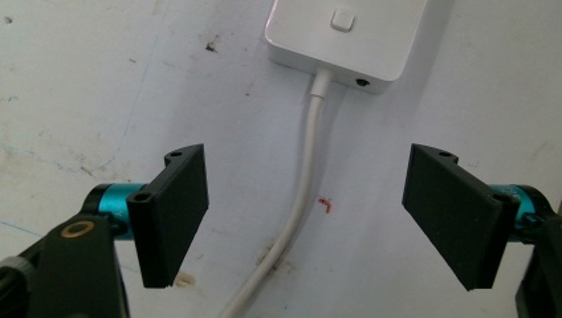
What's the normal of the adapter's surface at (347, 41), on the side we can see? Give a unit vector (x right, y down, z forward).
x=-0.05, y=-0.02, z=-1.00
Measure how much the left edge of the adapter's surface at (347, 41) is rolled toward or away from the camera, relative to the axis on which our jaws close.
3° away
